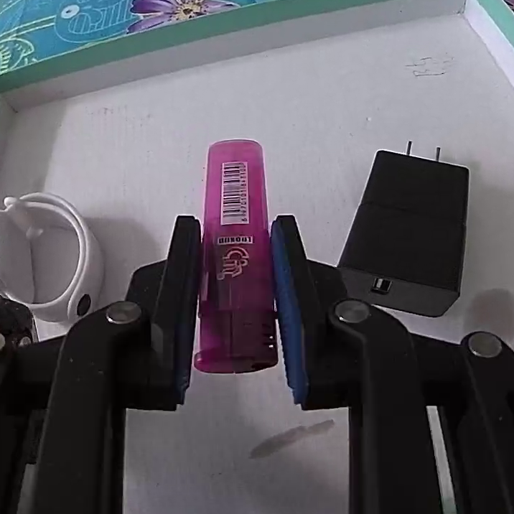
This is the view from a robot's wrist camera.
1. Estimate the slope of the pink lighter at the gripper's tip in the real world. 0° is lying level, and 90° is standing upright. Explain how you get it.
Ends: upper (235, 140); lower (236, 373)
Axis, lower to upper (right, down, forward): (-0.03, -0.87, 0.48)
Up: (-0.13, -0.32, -0.94)
Result: 10 deg
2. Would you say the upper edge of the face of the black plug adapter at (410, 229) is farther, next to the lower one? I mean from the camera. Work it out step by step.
Normal (right, down, forward): (-0.11, -0.40, -0.91)
Result: yes
